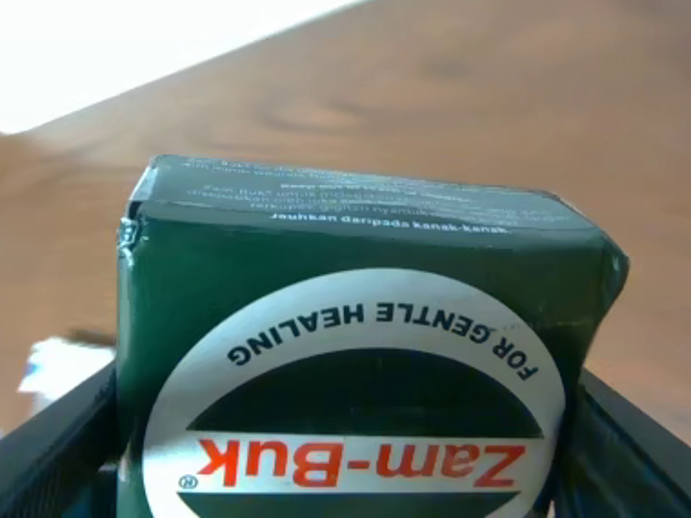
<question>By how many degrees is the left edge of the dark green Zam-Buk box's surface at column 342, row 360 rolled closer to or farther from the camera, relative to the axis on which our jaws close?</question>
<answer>6° closer to the camera</answer>
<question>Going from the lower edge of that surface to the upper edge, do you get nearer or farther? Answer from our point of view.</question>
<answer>nearer</answer>
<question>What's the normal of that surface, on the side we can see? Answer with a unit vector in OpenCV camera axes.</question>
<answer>[0.09, 0.38, -0.92]</answer>
